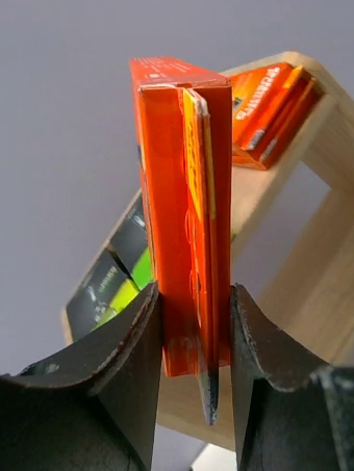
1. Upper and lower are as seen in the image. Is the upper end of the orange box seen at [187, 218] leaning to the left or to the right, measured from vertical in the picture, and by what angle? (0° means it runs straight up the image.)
left by 3 degrees
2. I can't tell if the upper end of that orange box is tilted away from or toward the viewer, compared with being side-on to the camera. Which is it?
toward
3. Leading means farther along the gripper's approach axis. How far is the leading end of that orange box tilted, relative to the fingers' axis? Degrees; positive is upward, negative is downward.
65
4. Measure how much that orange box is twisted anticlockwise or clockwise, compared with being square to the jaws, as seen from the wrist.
anticlockwise by 2 degrees
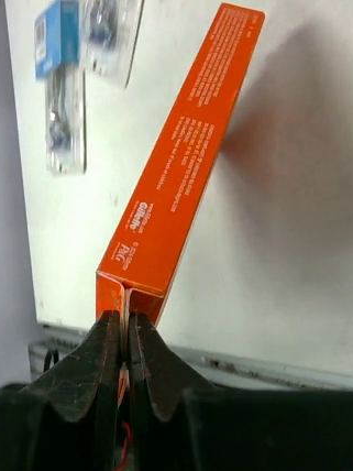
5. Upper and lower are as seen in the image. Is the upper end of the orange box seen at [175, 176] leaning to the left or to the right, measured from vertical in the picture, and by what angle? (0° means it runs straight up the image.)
right by 22 degrees
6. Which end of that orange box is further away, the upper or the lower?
upper
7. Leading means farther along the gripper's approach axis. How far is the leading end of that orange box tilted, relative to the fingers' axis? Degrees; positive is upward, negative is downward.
9
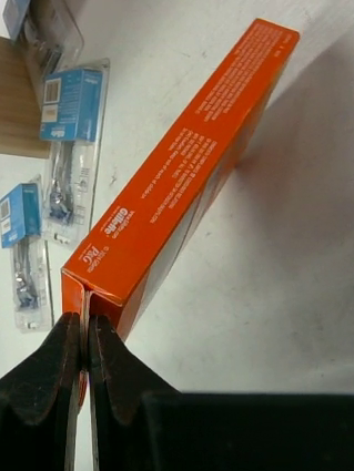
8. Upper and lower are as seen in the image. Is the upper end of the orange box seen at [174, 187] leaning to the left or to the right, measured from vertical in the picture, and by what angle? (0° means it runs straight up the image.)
right by 34 degrees
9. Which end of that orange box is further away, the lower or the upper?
upper
